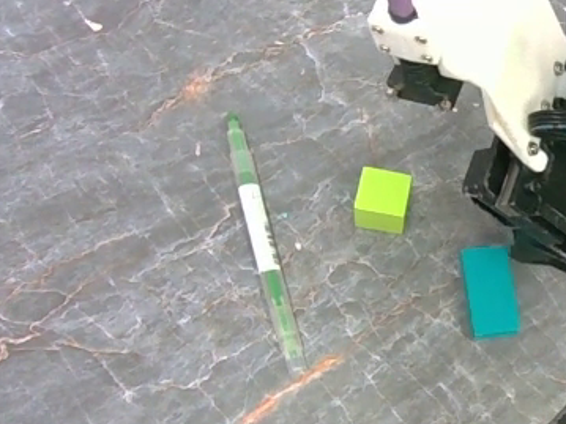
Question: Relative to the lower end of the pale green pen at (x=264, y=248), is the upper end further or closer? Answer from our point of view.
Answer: further

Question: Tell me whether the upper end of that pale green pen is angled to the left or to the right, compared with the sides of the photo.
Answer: to the left

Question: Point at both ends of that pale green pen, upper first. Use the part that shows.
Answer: (x=229, y=114) and (x=298, y=374)

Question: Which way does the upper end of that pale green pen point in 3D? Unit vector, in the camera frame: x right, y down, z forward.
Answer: [-0.20, -0.90, 0.38]

